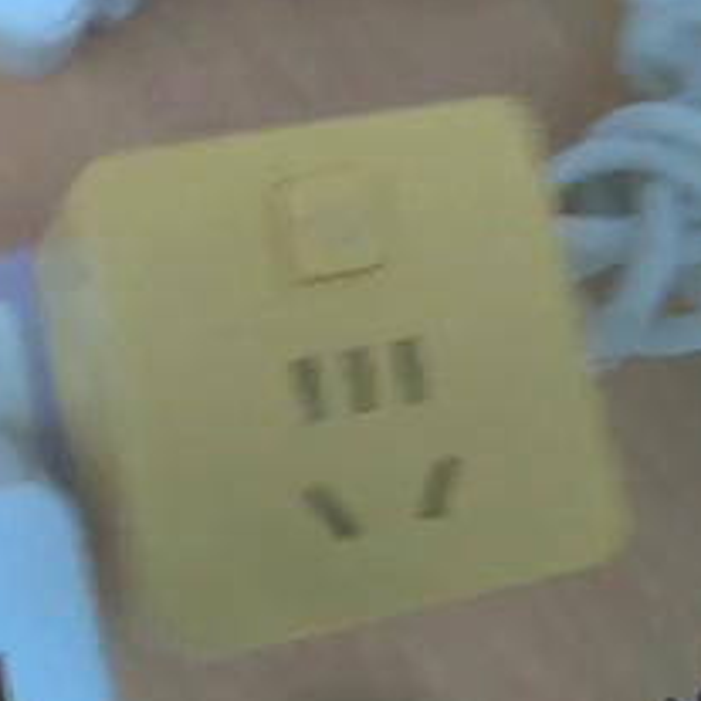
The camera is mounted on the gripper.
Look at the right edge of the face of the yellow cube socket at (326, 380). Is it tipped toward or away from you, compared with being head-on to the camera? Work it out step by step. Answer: Normal (right, down, forward): [0.31, -0.05, -0.95]
Result: away
